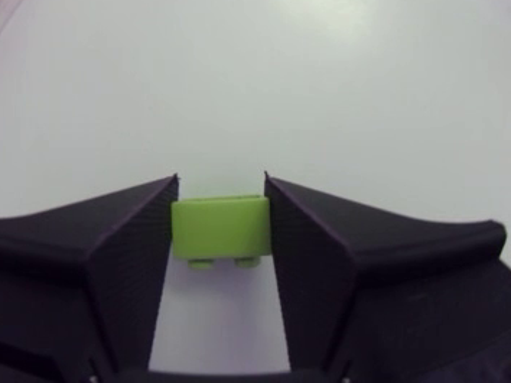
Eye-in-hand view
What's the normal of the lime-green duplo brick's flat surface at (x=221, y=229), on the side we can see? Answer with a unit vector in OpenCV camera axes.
x=0.05, y=0.16, z=-0.99

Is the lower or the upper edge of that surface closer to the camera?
the upper edge

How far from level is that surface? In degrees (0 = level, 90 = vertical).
8°

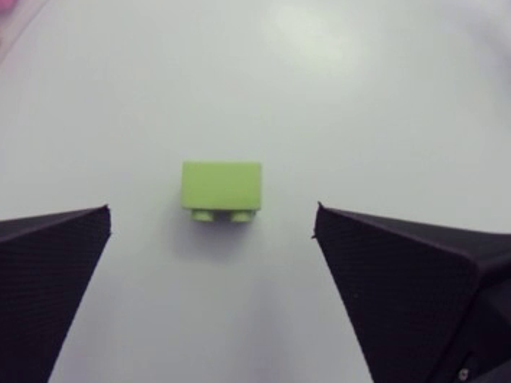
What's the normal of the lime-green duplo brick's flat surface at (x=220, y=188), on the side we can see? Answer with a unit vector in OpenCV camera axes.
x=0.08, y=-0.10, z=-0.99

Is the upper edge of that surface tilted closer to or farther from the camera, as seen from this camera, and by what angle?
6° farther from the camera

